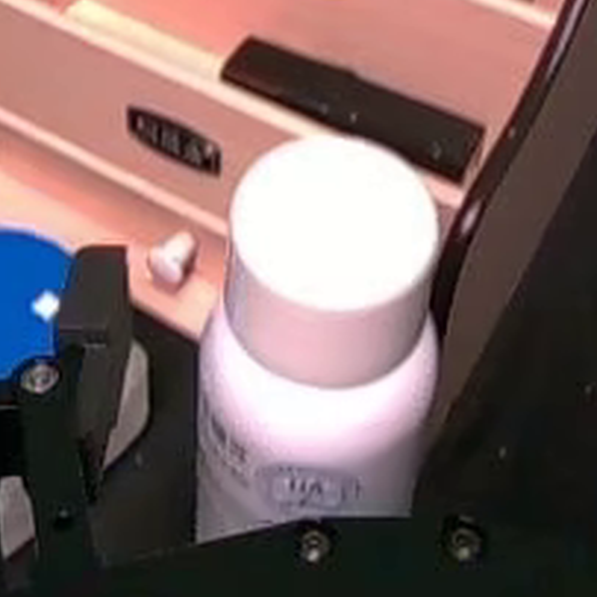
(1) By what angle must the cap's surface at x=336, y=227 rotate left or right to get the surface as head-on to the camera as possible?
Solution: turn it 5° left
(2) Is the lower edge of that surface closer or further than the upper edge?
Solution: closer
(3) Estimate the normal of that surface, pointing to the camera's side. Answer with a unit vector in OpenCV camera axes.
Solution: [0.05, -0.53, -0.85]
